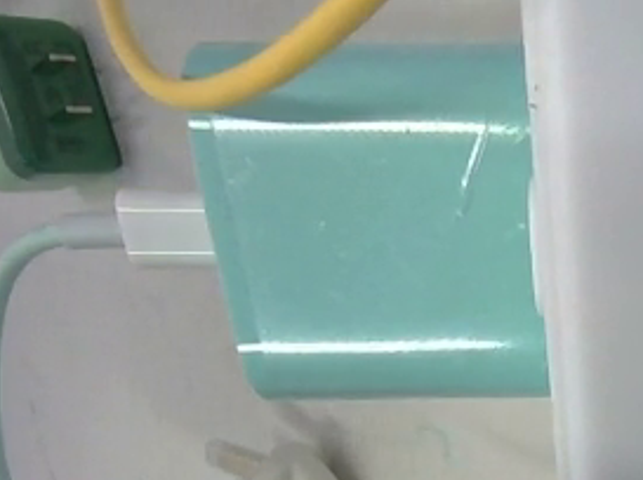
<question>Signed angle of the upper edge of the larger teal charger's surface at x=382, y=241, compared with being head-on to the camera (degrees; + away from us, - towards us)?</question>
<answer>0</answer>
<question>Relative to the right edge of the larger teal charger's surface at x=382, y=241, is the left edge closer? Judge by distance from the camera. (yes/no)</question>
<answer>no</answer>
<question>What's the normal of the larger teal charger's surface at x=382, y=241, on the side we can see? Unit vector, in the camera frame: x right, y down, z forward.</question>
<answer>[-0.53, 0.00, -0.85]</answer>
